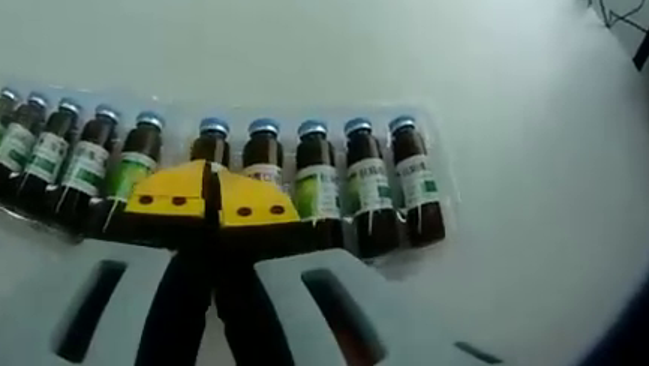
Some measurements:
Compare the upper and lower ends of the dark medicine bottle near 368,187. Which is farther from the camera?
Upper
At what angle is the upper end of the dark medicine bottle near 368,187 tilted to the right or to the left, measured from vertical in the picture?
9° left
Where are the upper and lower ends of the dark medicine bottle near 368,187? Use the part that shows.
355,118 and 377,256
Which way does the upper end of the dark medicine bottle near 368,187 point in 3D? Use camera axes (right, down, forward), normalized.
x=-0.11, y=-0.91, z=0.39
